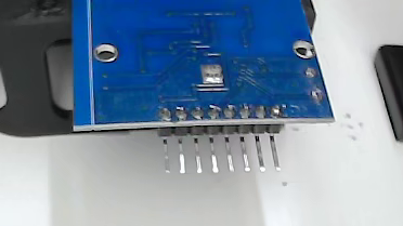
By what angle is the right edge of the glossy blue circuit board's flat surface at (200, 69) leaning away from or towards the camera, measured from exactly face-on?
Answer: 6 deg away
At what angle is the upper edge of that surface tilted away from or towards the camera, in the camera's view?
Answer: 40 deg away
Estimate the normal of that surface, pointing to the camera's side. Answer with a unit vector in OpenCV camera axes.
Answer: x=0.08, y=-0.60, z=-0.80
